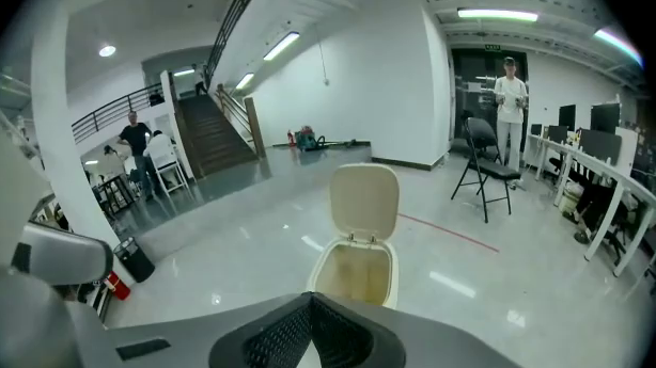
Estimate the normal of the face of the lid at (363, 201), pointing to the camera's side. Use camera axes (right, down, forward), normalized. [-0.35, 0.42, -0.84]
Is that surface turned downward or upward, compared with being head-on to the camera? down
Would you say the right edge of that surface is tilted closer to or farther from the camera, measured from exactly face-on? closer
